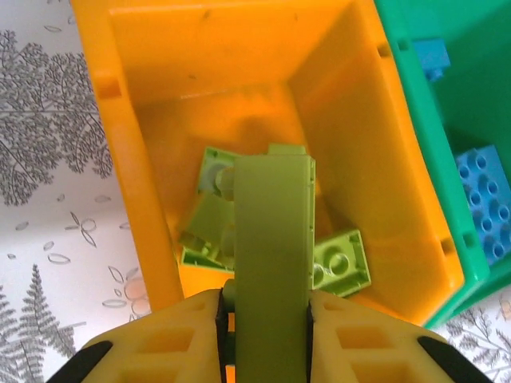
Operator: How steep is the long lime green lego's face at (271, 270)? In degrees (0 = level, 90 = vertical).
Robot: 20°
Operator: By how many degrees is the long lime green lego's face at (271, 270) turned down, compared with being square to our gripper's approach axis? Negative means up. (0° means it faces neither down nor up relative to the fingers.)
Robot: -24
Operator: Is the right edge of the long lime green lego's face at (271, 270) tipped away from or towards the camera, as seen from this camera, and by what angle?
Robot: 0°
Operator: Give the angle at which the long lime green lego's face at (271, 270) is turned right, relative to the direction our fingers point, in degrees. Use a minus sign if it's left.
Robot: -2
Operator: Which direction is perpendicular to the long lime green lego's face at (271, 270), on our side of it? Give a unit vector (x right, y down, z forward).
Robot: (-0.05, 0.04, -1.00)
